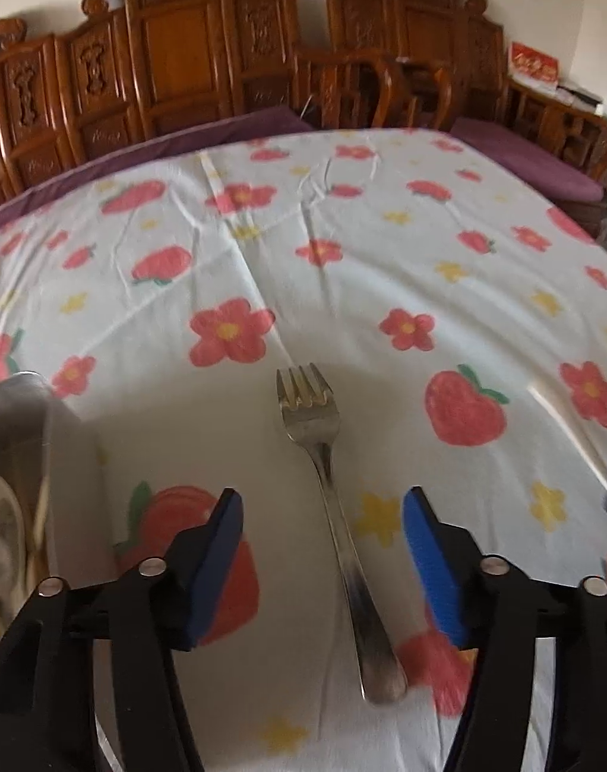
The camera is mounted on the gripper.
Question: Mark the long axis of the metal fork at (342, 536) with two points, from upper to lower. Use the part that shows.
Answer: (297, 365) and (388, 703)

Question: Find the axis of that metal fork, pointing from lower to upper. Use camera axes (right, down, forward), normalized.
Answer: [-0.21, -0.83, 0.51]

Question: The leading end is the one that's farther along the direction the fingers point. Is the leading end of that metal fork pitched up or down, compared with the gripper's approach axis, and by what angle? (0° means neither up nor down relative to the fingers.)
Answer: 46 degrees up

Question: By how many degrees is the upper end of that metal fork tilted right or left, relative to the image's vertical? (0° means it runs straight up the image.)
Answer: 15 degrees left

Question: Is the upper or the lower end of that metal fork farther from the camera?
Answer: The upper end

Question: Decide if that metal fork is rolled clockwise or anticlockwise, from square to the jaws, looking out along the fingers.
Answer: Anticlockwise

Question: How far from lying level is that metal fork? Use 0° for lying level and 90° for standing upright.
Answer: 2 degrees

